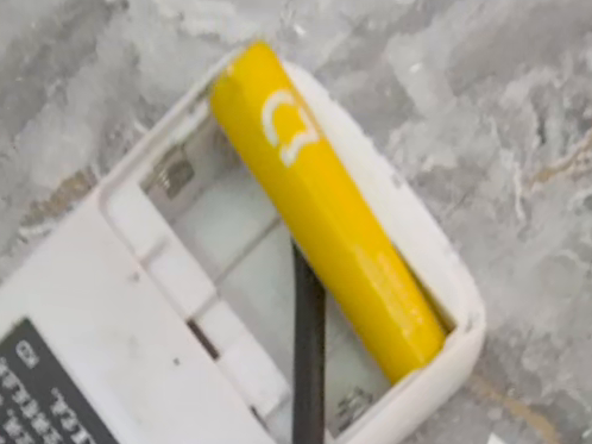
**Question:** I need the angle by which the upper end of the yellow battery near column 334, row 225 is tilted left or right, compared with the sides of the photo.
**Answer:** 32° left

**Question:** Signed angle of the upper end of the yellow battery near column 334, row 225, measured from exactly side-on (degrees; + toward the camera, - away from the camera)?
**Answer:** -10

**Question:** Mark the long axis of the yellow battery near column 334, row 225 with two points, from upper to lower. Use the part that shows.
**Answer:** column 232, row 62 and column 422, row 367

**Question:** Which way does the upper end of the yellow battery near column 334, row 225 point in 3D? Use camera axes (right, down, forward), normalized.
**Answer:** x=-0.60, y=-0.78, z=0.19

